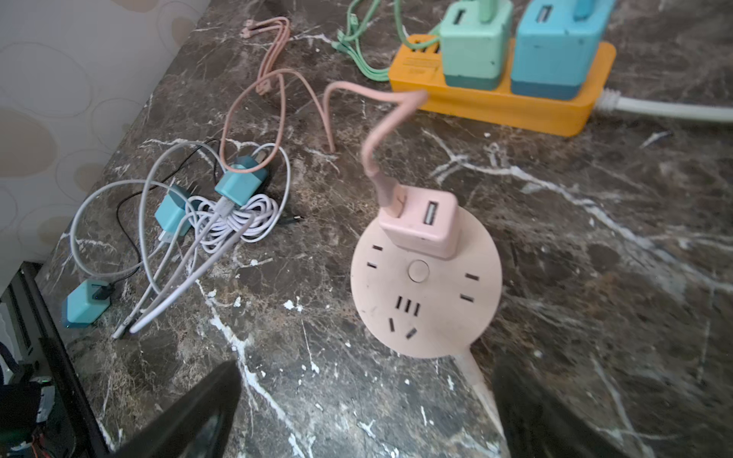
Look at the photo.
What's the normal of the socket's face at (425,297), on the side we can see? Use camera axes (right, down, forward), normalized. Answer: x=-0.37, y=-0.31, z=-0.88
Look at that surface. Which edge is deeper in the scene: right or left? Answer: Left
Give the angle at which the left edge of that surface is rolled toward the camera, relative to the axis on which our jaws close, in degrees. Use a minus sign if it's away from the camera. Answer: -22
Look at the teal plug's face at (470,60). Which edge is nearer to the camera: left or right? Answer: Right
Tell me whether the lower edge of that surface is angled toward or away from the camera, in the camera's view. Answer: Away
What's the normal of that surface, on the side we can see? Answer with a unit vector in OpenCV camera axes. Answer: x=-0.44, y=0.89, z=-0.12
